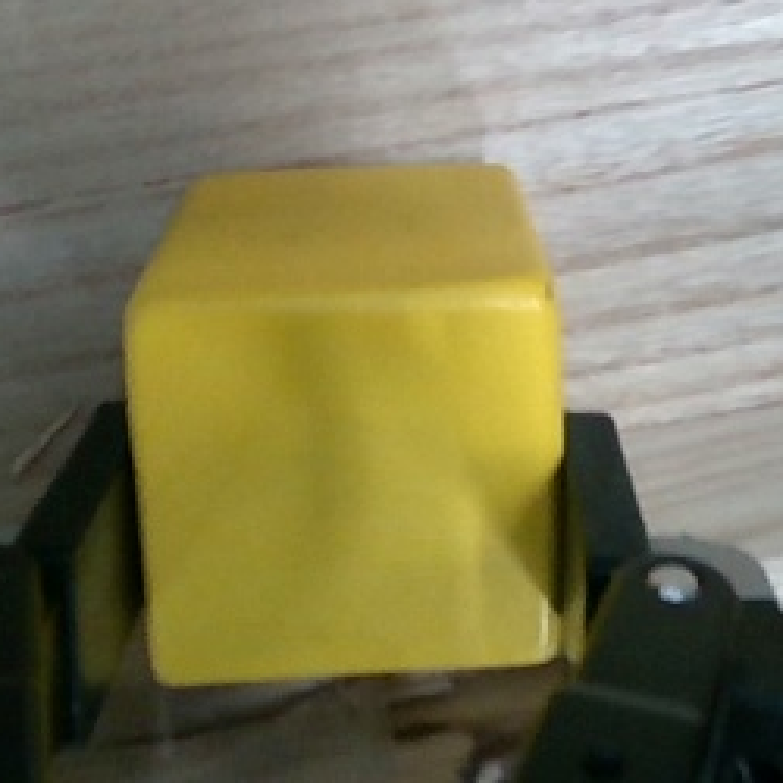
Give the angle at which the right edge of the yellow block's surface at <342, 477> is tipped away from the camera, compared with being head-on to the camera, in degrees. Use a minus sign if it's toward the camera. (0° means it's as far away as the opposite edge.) -3
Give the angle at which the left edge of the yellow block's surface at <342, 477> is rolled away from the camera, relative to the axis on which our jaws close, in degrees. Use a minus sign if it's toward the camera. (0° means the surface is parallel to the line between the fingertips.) -1
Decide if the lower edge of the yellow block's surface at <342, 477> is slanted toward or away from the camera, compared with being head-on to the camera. Away.
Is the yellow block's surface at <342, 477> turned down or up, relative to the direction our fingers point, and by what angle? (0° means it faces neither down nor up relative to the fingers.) 0 degrees.
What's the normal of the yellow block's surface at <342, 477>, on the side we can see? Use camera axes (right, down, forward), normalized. (-0.01, 0.38, -0.92)
